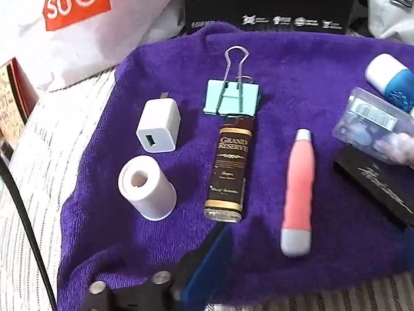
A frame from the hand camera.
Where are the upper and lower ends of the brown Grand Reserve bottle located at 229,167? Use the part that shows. 239,114 and 222,221
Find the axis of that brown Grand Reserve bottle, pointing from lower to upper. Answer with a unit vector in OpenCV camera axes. (0.20, -0.82, 0.53)
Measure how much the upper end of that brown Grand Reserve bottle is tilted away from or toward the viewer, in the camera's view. 32° away.
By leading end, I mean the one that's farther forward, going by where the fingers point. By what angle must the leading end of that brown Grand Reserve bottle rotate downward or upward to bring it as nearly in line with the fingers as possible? Turn it 41° down.
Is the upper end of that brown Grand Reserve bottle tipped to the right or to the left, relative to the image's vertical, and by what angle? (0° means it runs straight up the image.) 9° right.
